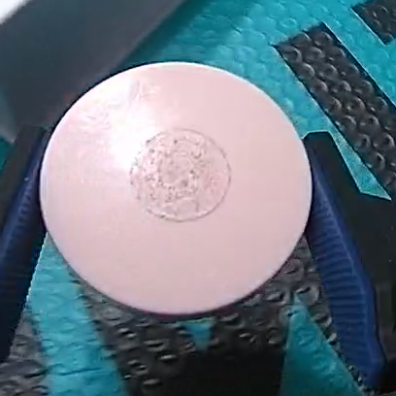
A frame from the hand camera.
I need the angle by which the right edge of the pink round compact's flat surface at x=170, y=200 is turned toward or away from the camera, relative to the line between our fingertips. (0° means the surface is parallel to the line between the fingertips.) 1 degree toward
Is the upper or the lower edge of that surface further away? Upper
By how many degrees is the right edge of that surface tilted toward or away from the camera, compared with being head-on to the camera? 0 degrees
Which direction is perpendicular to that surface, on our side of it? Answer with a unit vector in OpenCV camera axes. [0.05, -0.31, -0.95]
